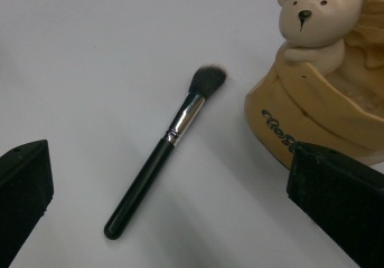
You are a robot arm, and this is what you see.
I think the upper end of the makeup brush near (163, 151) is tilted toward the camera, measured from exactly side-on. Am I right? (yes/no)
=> No.
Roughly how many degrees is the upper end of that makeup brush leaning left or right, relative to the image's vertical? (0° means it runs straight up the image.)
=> 32° right.
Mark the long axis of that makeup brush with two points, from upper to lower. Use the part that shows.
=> (216, 66) and (108, 238)
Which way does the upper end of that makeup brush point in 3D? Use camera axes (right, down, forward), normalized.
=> [0.46, -0.78, 0.42]
